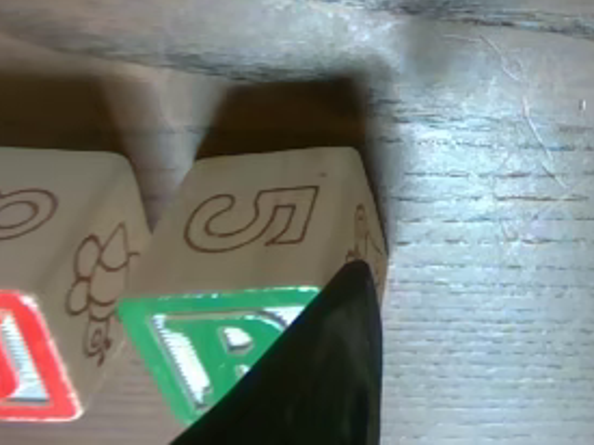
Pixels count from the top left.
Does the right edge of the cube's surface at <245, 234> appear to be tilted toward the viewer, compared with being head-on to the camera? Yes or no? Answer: yes
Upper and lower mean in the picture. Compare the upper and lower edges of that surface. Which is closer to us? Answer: lower
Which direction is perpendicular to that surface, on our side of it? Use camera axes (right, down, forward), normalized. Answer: (-0.25, -0.68, -0.69)
